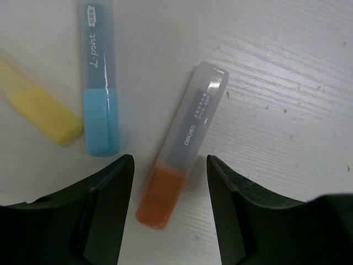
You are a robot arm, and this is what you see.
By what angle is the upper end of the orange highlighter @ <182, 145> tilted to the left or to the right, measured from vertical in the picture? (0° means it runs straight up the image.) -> 21 degrees right.
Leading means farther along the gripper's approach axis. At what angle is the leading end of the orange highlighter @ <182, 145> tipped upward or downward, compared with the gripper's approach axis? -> 36 degrees up.
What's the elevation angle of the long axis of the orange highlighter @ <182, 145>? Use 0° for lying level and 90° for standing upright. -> 7 degrees.
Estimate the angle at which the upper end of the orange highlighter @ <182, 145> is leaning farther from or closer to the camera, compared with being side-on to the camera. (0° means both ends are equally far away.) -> 0 degrees.
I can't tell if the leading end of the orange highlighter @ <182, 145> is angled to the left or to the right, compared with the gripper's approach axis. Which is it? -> Right.
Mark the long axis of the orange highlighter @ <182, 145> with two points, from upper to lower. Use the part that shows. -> <212, 64> and <150, 227>
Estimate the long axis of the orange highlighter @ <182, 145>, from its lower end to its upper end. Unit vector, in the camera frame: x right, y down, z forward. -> x=0.36, y=-0.93, z=0.05
